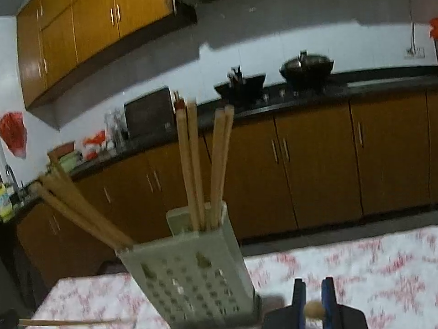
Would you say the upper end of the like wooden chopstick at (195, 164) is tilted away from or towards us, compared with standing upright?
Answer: towards
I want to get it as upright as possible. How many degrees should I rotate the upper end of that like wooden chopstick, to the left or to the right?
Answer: turn it 10 degrees left
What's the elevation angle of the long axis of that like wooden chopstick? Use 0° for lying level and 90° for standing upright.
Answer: 66 degrees
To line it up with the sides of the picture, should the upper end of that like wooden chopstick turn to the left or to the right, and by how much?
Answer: turn it 6 degrees right
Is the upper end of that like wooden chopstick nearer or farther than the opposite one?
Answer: nearer
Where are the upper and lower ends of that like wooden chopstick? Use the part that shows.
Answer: (191, 100) and (204, 227)
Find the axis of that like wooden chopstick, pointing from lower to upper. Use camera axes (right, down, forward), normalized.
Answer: [-0.05, -0.83, -0.55]
